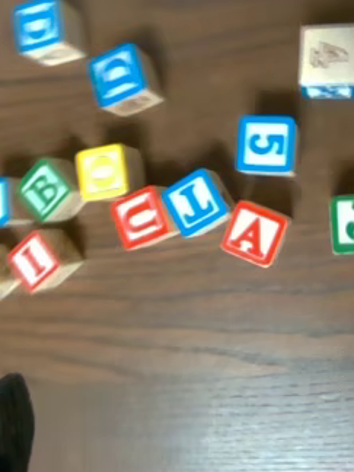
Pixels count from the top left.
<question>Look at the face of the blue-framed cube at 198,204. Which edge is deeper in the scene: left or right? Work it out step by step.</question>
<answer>Normal (right, down, forward): x=-0.33, y=0.05, z=-0.94
Result: Left.</answer>
